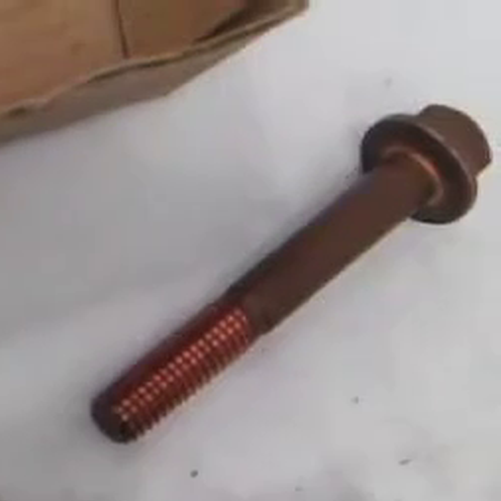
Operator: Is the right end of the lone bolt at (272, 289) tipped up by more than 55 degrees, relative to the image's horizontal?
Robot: No.
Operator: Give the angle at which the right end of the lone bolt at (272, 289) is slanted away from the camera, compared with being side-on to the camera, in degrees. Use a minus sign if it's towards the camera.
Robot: 28
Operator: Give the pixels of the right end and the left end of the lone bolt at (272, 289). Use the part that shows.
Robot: (474, 121) and (102, 431)
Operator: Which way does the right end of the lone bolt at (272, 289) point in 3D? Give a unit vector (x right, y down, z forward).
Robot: [0.67, -0.58, 0.45]
